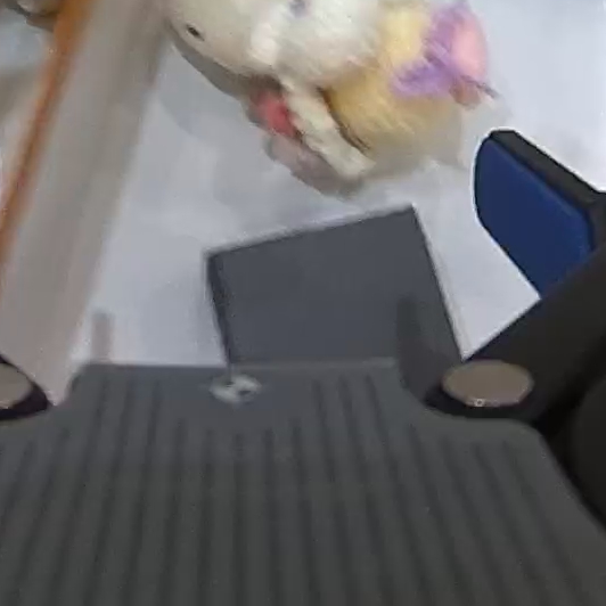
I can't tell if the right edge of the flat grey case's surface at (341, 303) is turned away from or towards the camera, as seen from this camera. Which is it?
Away
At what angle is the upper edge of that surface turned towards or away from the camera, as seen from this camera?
7° away
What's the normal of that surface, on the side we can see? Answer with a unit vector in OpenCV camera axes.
[0.13, -0.12, -0.98]
